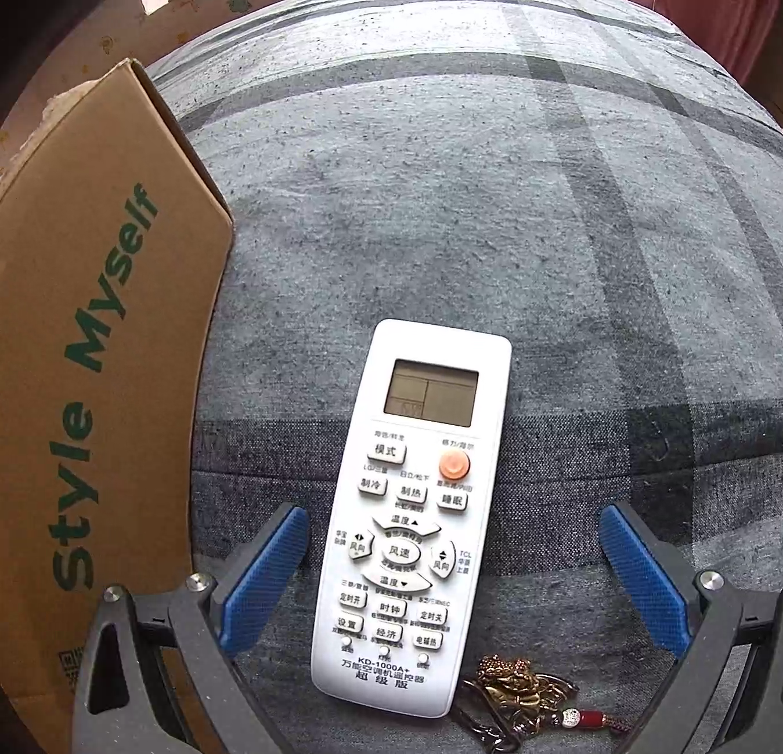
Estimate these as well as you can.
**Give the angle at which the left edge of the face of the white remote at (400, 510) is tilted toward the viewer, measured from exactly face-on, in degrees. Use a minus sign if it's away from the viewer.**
-7

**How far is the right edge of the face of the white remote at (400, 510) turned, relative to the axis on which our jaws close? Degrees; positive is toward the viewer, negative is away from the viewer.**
-2

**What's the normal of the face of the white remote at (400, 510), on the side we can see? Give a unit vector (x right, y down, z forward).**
(-0.14, -0.36, -0.92)

